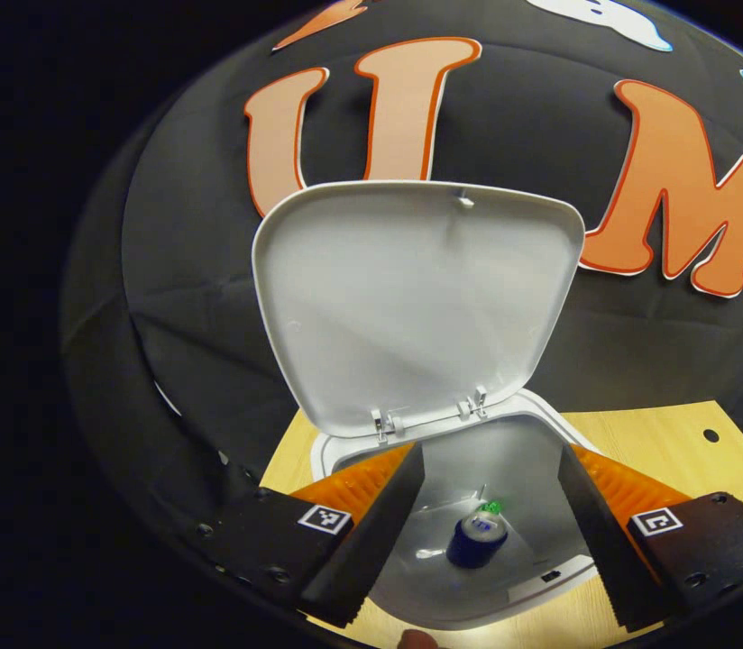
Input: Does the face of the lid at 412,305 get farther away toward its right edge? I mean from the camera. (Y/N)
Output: Y
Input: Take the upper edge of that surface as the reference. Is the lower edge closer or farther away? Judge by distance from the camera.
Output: Farther away
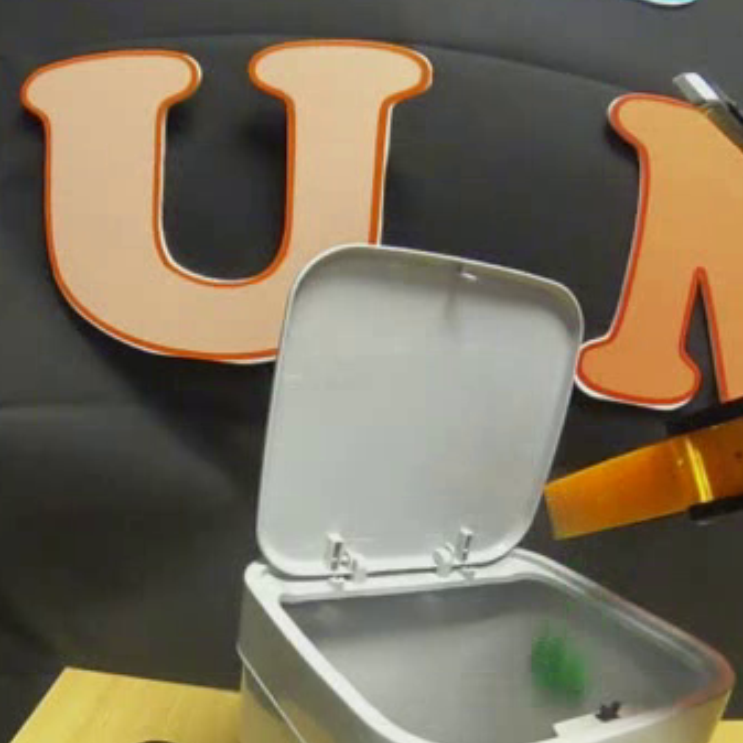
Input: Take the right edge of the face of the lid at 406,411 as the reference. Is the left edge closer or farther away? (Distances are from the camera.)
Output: Closer
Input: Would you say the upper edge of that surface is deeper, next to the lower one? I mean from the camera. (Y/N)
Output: N
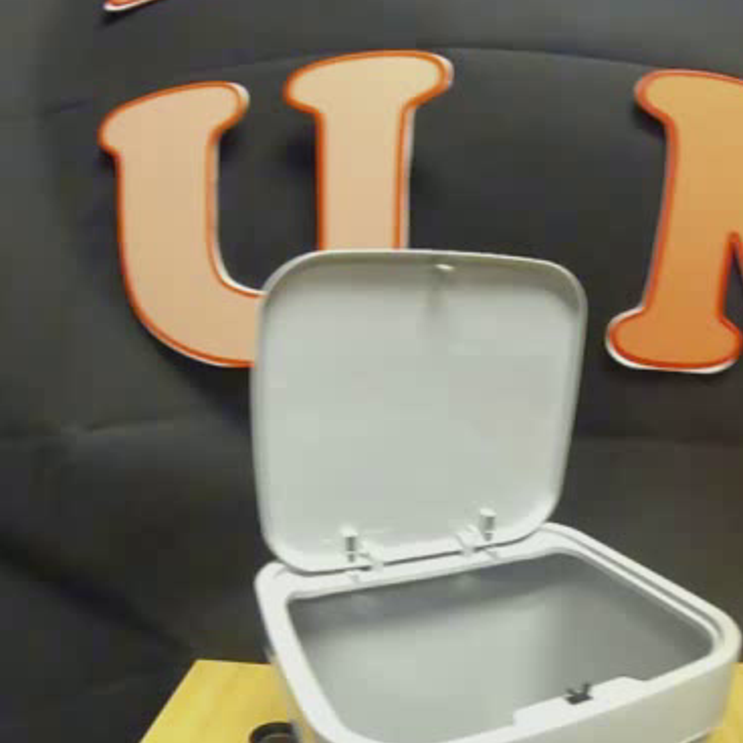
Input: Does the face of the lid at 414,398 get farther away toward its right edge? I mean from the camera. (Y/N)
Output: Y
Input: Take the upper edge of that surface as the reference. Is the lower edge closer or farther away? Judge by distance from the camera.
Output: Farther away
